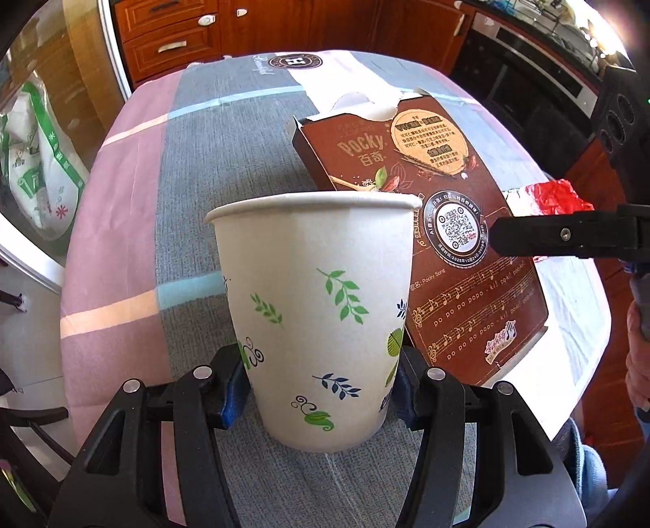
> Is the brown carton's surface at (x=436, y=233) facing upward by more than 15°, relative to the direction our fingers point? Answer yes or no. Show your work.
Normal (right, down, forward): x=0.06, y=-0.17, z=-0.98
Fingers: x=-0.04, y=-0.27, z=0.96
Result: Yes
